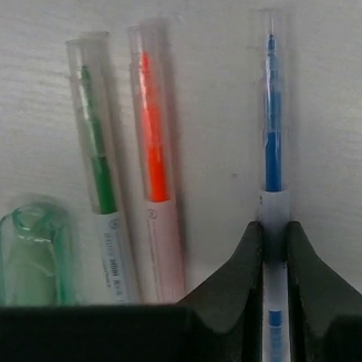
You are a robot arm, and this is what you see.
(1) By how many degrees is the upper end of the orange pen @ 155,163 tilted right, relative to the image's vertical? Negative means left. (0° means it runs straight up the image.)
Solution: -6
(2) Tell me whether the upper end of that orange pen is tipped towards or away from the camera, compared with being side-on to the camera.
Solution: towards the camera
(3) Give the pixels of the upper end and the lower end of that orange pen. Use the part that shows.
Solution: 140,20 and 171,302
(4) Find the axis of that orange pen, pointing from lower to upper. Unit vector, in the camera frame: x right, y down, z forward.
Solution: [-0.08, -0.93, -0.37]
